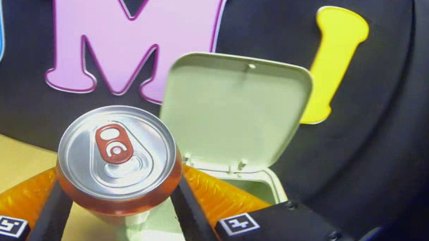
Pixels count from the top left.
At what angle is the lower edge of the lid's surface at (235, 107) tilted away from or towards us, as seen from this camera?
away from us by 29°
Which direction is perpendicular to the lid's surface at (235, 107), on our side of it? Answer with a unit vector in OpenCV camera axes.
(0.05, 0.54, -0.84)
